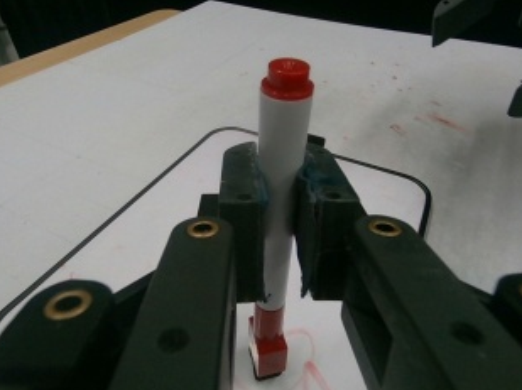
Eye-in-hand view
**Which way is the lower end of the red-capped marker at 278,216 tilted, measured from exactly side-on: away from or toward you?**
away

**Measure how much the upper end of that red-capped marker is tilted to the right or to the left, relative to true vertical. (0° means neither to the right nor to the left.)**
0 degrees

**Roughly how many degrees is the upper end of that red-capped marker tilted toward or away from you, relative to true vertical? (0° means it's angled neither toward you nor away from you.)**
15 degrees away

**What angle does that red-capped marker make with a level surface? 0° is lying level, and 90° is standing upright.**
75 degrees

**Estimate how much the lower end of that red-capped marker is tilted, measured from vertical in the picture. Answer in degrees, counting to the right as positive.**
-4

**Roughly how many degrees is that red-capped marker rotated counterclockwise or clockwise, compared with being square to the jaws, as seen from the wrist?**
2 degrees CW

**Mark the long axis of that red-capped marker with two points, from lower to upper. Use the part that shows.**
265,379 and 290,58

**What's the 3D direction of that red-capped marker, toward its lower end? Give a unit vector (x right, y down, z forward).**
x=-0.04, y=0.90, z=0.44

